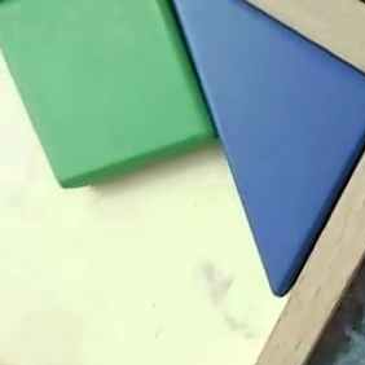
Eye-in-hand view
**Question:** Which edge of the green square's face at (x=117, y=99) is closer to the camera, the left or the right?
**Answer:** Right

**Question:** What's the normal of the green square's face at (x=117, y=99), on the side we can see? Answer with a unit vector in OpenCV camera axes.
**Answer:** x=-0.43, y=0.08, z=-0.90

